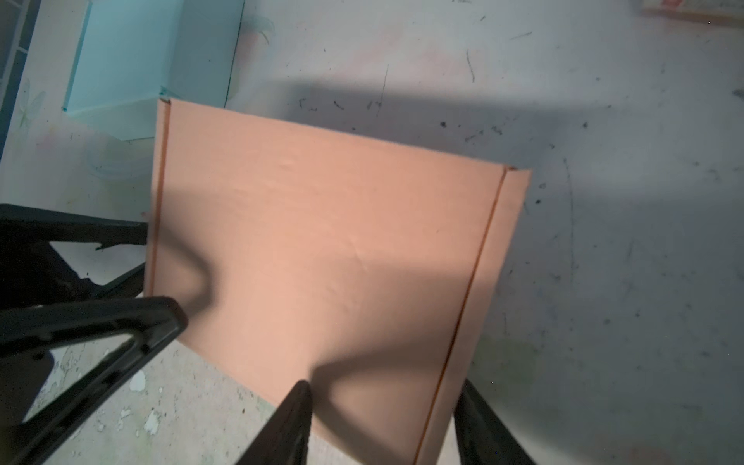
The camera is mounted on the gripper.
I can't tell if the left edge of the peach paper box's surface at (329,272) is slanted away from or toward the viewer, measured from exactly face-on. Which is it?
away from the viewer
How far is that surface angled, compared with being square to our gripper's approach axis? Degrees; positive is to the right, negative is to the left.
-24
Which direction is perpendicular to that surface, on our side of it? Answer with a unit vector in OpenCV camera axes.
x=-0.39, y=0.02, z=-0.92
